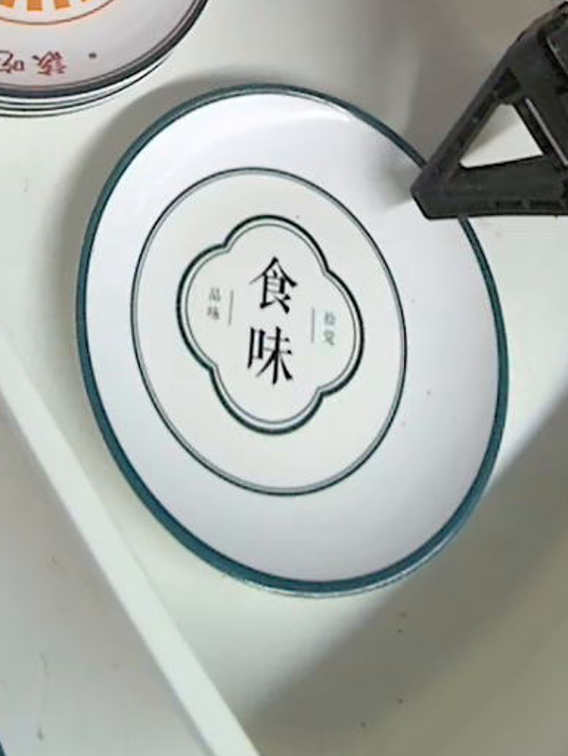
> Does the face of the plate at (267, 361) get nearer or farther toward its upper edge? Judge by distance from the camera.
farther
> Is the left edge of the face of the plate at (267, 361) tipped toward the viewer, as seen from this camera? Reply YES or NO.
YES
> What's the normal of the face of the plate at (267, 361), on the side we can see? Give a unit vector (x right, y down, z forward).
(0.35, -0.23, -0.91)
